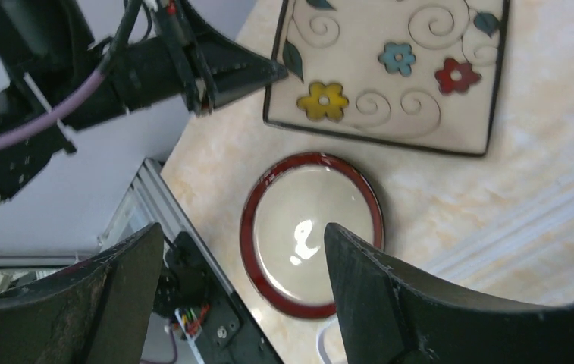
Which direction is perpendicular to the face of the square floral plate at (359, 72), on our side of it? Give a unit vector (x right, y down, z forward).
x=0.14, y=-0.11, z=-0.98
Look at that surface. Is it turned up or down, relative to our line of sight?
Up.
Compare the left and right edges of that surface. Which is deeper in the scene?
Right.
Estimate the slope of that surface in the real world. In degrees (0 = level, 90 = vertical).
43°.
